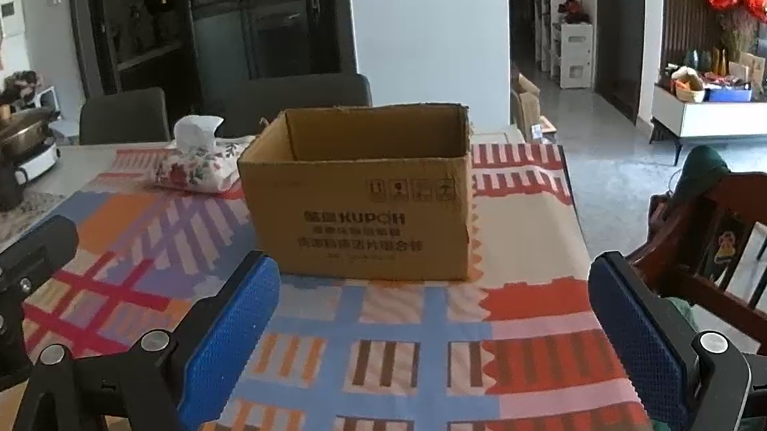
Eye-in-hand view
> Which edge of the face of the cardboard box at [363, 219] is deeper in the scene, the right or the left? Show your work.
Normal (right, down, forward): (-0.16, 0.59, -0.79)
Result: The left edge
